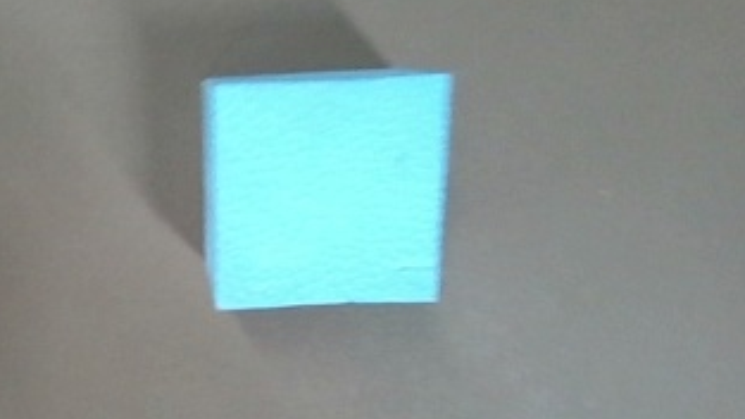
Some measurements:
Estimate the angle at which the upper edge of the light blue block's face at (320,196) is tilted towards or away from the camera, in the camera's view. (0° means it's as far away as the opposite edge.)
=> Towards by 8°.
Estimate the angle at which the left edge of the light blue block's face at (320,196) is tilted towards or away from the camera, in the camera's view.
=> Towards by 10°.
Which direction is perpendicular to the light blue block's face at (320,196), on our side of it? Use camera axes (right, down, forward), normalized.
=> x=0.22, y=0.16, z=-0.96
